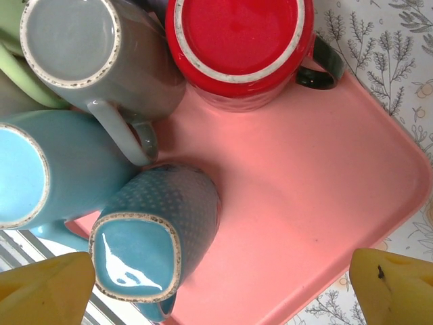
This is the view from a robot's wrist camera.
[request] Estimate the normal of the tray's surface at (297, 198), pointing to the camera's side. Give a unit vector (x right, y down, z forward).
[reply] (-0.07, 0.10, -0.99)
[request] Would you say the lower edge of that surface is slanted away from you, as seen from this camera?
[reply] yep
